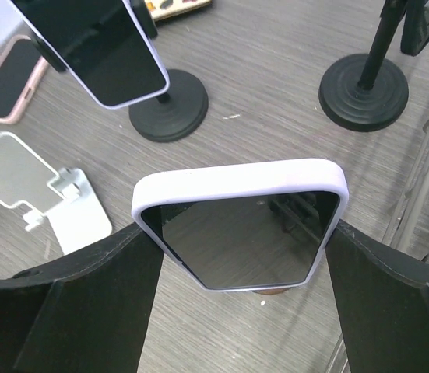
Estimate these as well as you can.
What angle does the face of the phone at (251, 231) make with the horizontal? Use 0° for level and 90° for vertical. 78 degrees
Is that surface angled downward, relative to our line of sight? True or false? true
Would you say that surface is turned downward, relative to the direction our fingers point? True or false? true
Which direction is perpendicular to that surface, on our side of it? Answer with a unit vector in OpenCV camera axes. [0.01, 0.86, -0.51]
